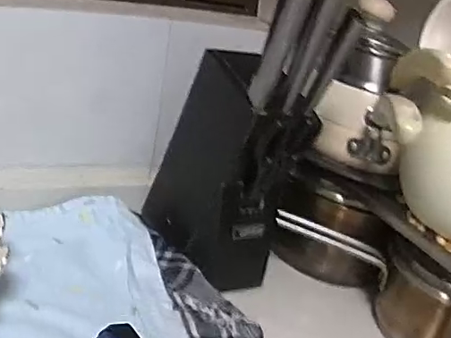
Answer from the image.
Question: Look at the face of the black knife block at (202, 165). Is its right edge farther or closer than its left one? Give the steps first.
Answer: Normal (right, down, forward): (-0.81, 0.04, -0.59)
Result: Closer

